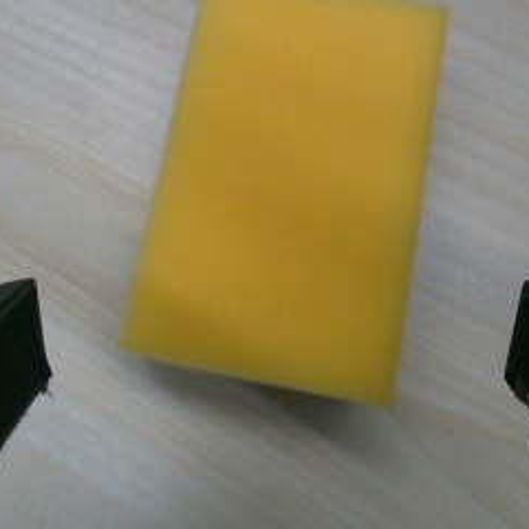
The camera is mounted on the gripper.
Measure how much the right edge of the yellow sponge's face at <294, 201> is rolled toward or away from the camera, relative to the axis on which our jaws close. 0°
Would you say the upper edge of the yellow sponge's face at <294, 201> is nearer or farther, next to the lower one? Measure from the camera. farther
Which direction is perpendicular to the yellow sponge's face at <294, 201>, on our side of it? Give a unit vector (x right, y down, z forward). [0.07, -0.17, -0.98]
